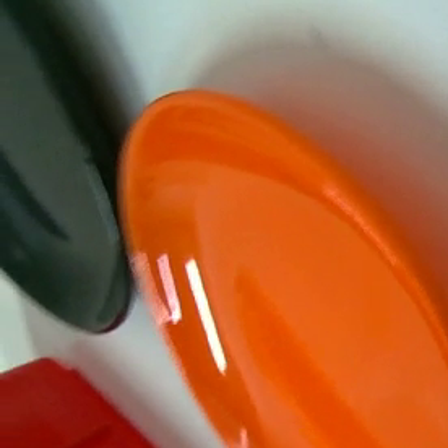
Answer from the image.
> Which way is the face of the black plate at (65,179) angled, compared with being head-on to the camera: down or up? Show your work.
Normal (right, down, forward): [-0.81, 0.37, -0.46]
Result: Down
